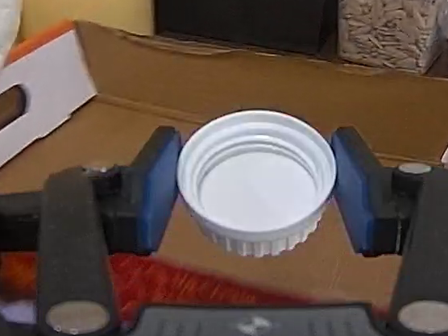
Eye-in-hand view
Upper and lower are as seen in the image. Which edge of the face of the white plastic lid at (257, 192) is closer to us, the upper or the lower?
The lower edge
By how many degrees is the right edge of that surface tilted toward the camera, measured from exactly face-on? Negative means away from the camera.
4
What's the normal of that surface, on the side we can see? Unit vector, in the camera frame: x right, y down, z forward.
(-0.10, -0.54, -0.83)
